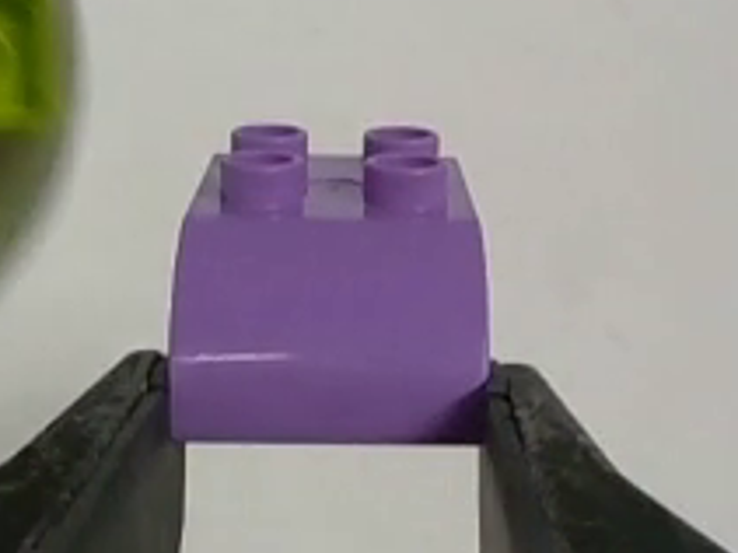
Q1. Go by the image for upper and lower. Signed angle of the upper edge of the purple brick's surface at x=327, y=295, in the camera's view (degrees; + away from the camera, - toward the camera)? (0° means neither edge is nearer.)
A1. 40

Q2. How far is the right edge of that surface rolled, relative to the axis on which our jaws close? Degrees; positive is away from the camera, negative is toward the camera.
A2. 4

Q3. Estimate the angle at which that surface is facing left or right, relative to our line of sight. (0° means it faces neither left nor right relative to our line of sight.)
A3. right by 3°

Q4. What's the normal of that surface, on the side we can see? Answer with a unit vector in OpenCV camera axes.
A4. x=0.06, y=-0.66, z=-0.75

